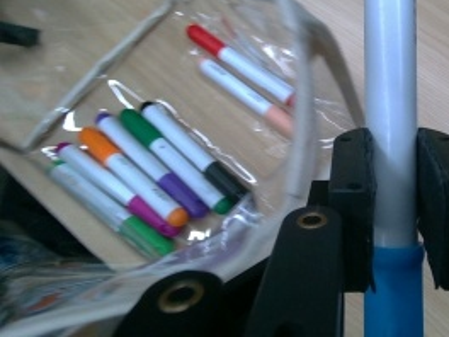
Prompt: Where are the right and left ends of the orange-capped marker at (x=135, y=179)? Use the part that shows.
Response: (x=184, y=223) and (x=80, y=130)

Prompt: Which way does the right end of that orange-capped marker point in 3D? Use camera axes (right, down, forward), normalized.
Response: (0.69, 0.59, -0.42)

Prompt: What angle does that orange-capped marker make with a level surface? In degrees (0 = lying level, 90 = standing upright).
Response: 2 degrees

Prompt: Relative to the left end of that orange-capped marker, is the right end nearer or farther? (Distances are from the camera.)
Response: Nearer

